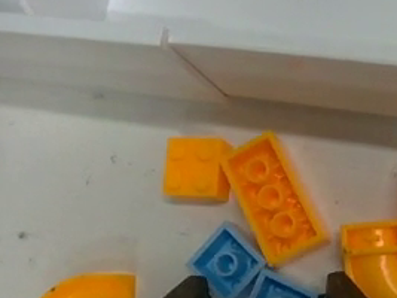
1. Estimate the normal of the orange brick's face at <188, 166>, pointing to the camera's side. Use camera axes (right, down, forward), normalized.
[-0.38, -0.24, -0.90]
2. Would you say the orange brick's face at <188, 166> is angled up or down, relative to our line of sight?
Up.
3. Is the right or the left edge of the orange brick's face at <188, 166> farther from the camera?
The left edge.
